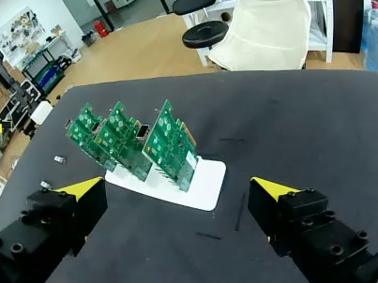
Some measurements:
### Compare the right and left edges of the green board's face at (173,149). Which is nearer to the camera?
Left.

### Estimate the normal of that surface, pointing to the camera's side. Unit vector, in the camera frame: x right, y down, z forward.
x=0.90, y=0.08, z=-0.44

